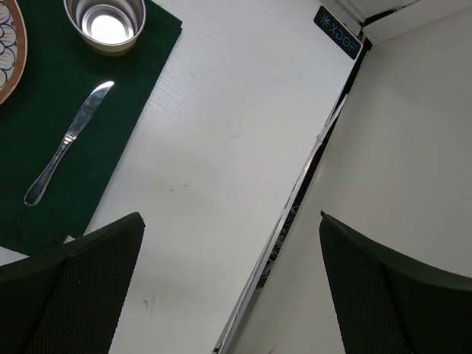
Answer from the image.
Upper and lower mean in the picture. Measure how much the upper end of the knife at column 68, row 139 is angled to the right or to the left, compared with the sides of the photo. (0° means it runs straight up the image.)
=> 33 deg right
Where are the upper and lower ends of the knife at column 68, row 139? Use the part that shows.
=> column 108, row 78 and column 27, row 205
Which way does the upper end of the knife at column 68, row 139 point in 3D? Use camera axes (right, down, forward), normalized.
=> [0.49, -0.86, 0.13]
